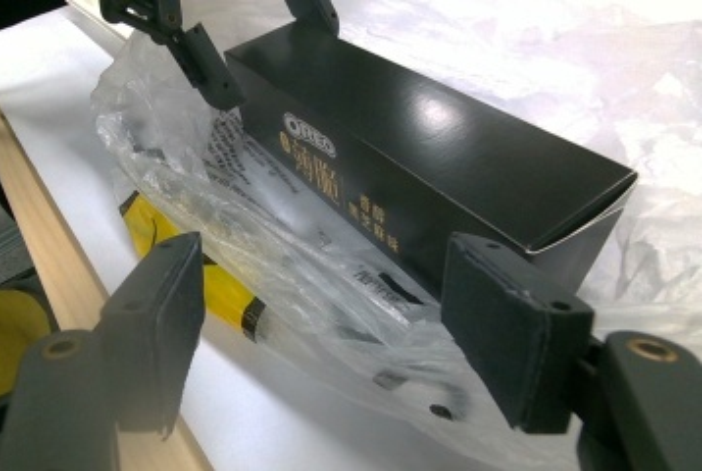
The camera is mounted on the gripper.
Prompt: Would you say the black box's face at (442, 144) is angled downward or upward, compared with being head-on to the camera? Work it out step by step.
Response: Normal (right, down, forward): (-0.07, -0.64, -0.77)
Result: upward

